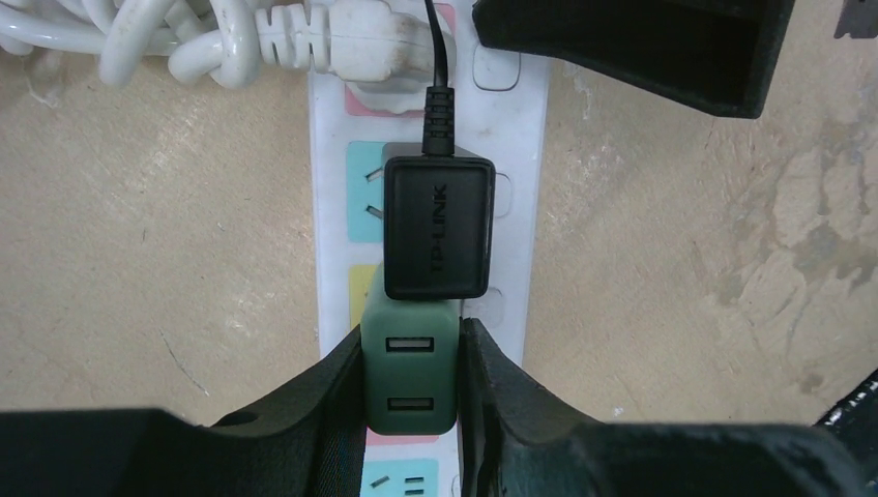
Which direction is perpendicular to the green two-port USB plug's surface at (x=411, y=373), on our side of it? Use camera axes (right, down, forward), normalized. [0.05, 0.22, -0.97]
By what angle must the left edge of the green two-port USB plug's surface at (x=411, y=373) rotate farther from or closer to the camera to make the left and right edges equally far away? 0°
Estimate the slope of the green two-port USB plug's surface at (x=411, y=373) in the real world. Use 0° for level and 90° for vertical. 4°
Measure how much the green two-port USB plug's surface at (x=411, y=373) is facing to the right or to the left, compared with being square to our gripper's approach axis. 4° to the right
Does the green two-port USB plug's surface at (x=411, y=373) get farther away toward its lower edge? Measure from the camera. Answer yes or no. Yes
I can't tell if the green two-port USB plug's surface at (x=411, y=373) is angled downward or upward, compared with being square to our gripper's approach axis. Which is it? Upward
